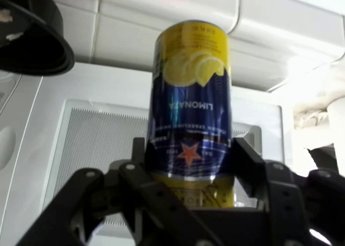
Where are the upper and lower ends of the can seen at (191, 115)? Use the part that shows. (194, 19) and (188, 207)
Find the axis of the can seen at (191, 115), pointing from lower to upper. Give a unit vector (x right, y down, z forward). [0.05, -0.94, 0.35]
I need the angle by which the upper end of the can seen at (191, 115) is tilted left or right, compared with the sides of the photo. 2 deg right.
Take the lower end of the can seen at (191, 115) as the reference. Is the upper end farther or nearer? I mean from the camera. Farther.
